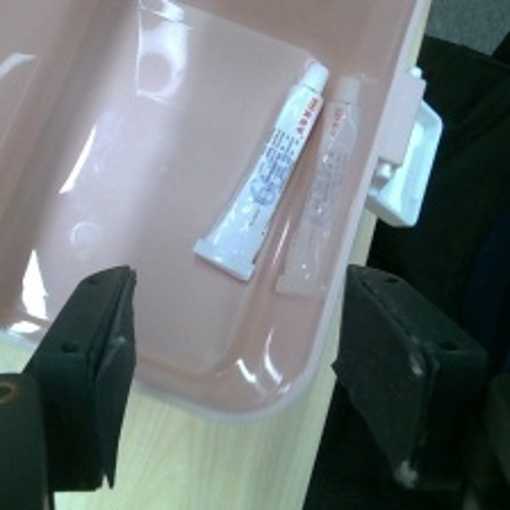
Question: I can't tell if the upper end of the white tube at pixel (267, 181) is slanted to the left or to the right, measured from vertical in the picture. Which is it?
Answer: Right.

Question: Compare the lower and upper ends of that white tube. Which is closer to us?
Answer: Lower.

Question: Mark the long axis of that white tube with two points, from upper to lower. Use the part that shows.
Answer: (317, 86) and (221, 269)

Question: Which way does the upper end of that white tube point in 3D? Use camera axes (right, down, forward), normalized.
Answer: x=0.45, y=-0.88, z=0.17

